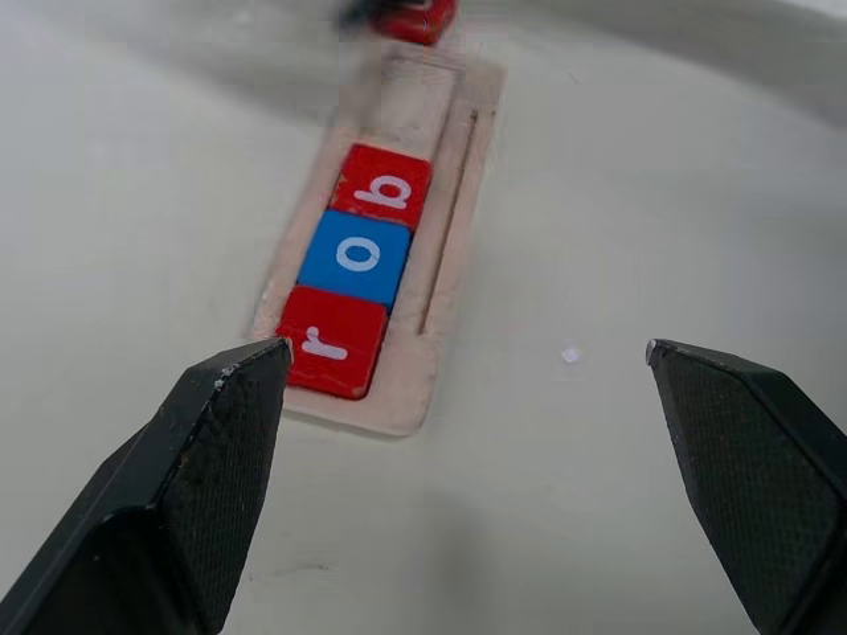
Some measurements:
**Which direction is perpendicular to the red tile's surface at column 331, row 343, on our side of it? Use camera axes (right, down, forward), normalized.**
x=0.07, y=-0.44, z=-0.89

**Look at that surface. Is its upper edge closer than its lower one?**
No.

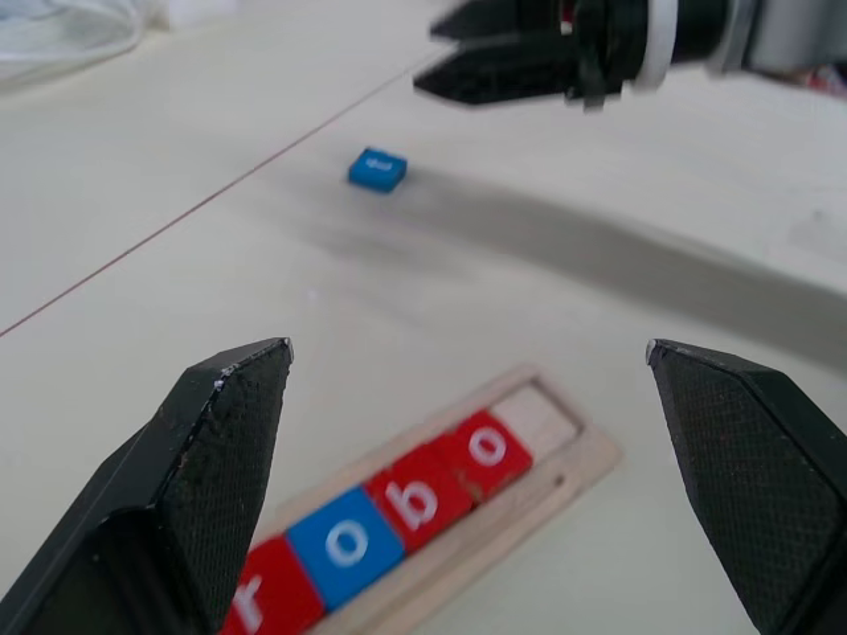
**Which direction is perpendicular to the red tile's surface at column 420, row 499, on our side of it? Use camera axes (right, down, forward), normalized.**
x=0.11, y=-0.64, z=-0.76

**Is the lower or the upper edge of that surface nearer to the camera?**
The lower edge.

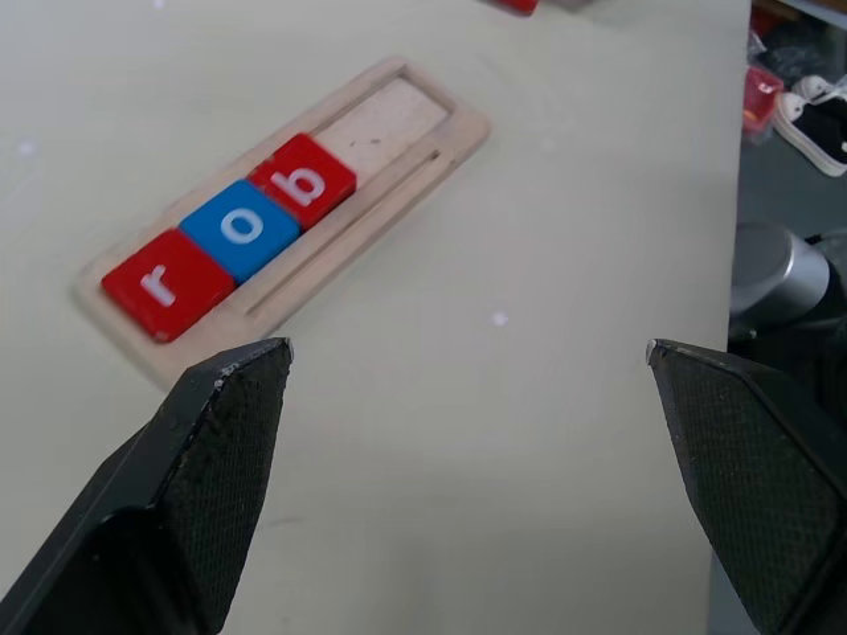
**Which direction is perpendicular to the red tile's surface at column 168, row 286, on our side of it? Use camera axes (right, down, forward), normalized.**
x=0.18, y=-0.34, z=-0.92

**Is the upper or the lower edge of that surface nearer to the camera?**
The lower edge.

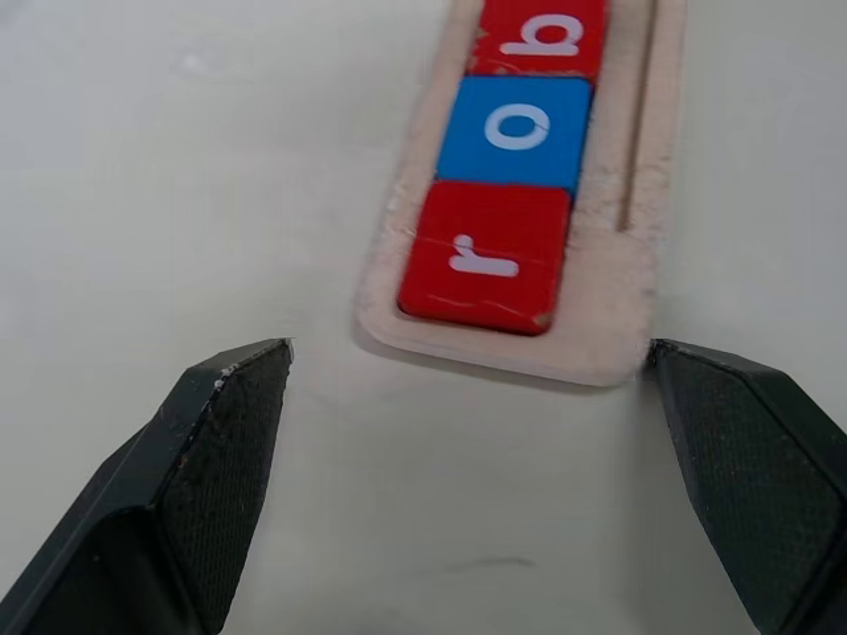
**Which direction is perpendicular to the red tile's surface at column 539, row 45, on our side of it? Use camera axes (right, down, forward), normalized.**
x=-0.19, y=-0.36, z=-0.92

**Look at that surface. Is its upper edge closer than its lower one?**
No.

